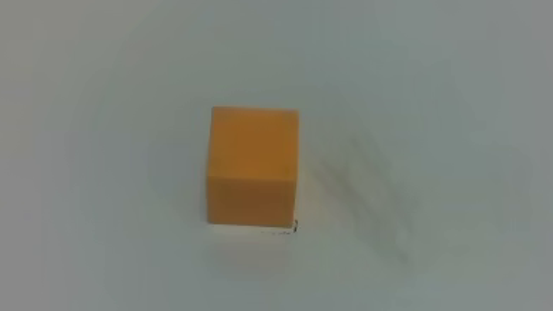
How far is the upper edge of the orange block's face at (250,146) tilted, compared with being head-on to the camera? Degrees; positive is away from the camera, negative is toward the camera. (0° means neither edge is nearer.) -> 32
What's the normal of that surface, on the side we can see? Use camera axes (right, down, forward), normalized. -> [0.03, -0.53, -0.85]
